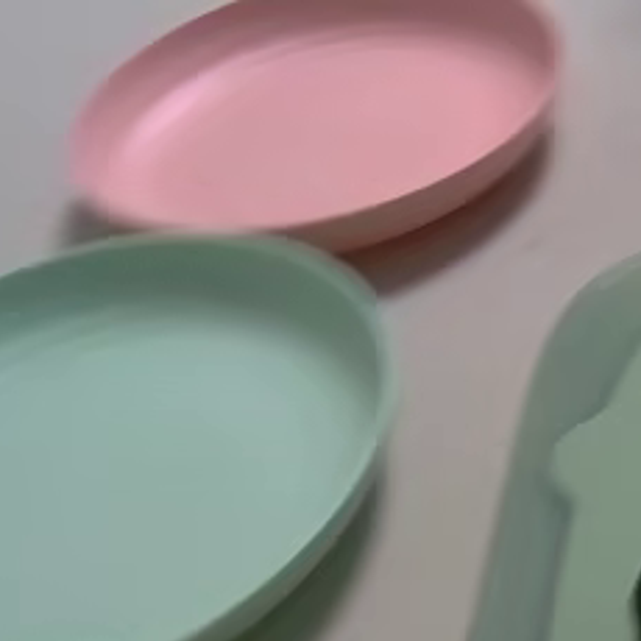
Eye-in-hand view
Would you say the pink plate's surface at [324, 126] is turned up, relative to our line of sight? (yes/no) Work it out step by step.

Normal (right, down, forward): [-0.29, -0.77, -0.57]
Result: yes

